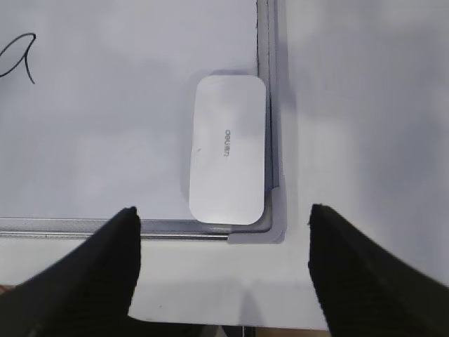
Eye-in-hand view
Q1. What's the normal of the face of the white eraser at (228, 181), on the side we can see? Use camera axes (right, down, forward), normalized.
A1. x=-0.15, y=-0.21, z=-0.97

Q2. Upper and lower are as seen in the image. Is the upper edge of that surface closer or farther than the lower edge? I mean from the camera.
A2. farther

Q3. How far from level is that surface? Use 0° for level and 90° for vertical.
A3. 4°

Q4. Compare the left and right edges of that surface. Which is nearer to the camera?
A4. the right edge

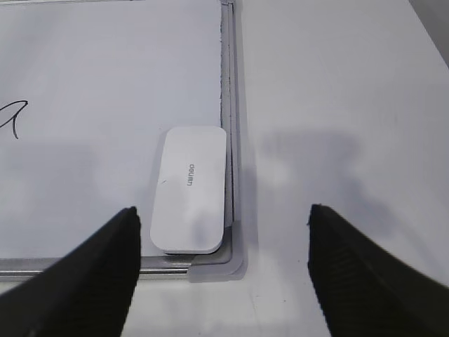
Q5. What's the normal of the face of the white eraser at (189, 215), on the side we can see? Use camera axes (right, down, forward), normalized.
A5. x=-0.08, y=-0.57, z=-0.82

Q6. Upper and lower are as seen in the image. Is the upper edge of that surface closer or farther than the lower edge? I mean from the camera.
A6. farther

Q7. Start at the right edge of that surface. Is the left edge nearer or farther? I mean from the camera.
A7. farther

